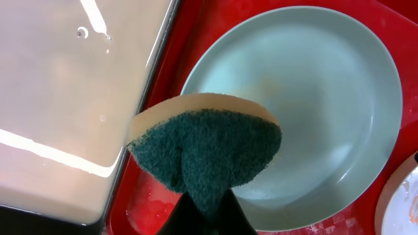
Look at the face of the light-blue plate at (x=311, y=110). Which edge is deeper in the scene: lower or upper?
lower
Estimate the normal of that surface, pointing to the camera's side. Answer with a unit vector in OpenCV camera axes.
(0.06, 0.26, -0.96)
